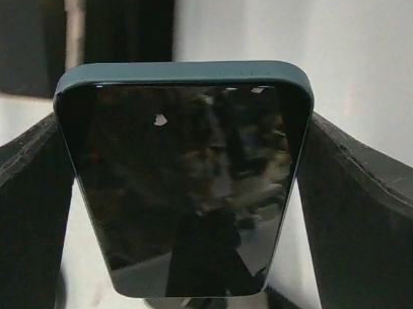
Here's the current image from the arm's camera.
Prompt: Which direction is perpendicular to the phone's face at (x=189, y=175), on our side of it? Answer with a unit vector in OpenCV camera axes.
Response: (0.03, 0.74, -0.67)

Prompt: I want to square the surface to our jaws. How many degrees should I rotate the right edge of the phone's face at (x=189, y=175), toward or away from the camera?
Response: 0°

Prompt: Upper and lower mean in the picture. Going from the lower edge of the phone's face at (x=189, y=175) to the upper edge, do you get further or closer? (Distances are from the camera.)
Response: closer

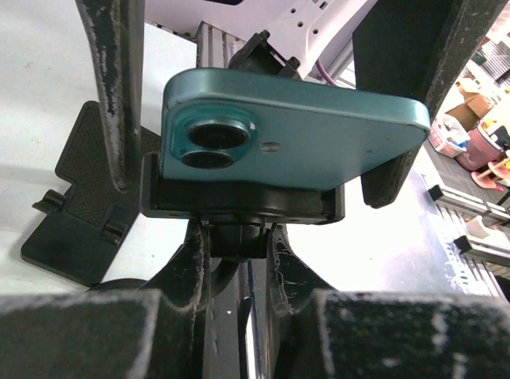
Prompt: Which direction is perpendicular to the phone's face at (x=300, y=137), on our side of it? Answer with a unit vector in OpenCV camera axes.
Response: (0.05, 0.93, -0.37)

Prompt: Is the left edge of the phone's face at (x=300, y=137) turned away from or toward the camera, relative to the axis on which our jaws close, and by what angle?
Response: 3° toward the camera

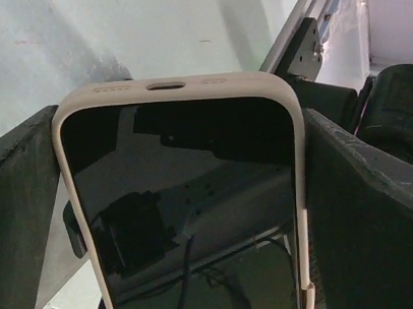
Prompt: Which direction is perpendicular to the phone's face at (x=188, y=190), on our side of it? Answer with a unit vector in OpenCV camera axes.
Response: (-0.06, 0.62, -0.78)

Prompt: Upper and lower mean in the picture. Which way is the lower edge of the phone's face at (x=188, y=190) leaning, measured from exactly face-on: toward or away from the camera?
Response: away from the camera

